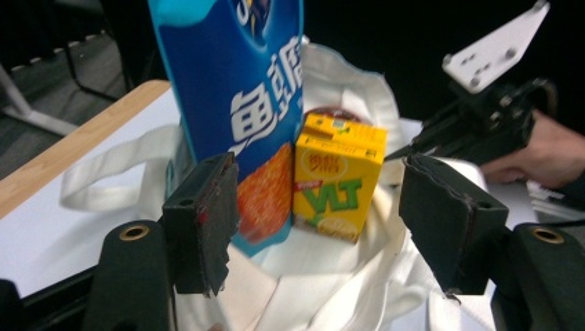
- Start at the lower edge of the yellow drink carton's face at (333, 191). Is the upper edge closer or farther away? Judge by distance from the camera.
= Closer
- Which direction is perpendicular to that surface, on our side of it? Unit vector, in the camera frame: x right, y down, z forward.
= [-0.29, 0.64, -0.71]
